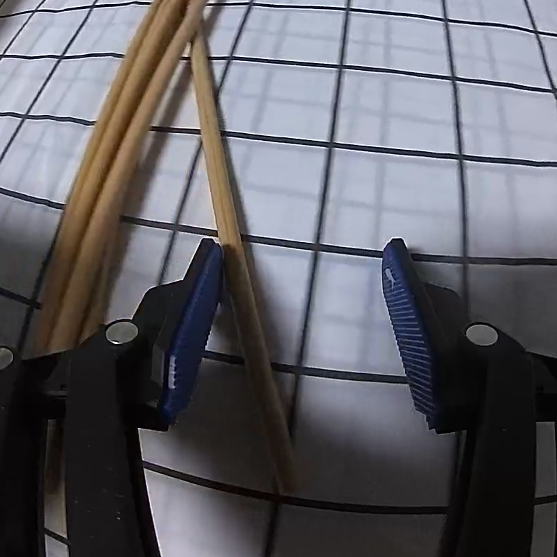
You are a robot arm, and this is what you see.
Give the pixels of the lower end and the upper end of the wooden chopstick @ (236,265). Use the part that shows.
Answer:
(294,491) and (196,32)
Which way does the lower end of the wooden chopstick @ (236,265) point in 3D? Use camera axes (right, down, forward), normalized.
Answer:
(0.23, 0.92, -0.31)
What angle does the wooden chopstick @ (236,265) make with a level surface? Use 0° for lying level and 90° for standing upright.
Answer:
0°
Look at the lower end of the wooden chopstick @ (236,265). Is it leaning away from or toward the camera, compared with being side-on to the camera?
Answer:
toward the camera
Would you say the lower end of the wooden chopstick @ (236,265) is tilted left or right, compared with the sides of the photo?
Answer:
right
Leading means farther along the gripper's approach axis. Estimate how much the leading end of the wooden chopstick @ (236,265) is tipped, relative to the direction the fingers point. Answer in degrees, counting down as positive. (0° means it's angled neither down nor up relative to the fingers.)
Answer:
-41
